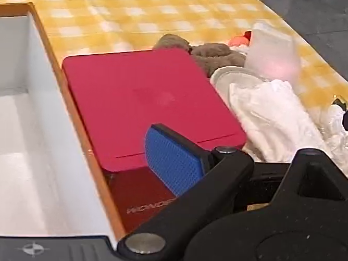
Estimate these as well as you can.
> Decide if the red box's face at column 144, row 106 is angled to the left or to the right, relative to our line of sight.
to the right
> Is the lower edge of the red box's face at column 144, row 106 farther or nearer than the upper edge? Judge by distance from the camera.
nearer
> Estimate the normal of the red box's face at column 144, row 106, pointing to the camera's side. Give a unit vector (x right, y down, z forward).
x=0.27, y=-0.68, z=-0.69
